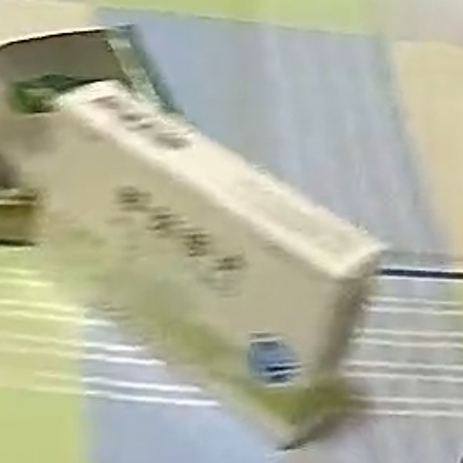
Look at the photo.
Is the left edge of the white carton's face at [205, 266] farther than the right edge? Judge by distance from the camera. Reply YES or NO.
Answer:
YES
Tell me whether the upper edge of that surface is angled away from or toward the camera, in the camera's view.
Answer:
toward
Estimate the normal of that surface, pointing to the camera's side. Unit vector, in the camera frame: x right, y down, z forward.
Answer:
(-0.60, 0.32, -0.74)
